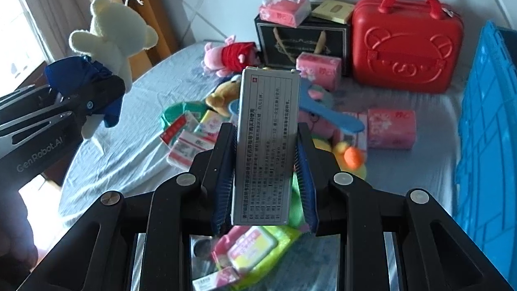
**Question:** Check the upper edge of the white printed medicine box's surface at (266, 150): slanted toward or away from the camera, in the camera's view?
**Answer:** toward

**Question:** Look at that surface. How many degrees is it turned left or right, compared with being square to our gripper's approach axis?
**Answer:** 5° right

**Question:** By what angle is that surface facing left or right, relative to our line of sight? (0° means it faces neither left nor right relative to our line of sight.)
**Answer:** 5° right

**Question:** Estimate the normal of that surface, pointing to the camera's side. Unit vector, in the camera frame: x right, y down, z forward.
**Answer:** (0.05, 0.20, -0.98)

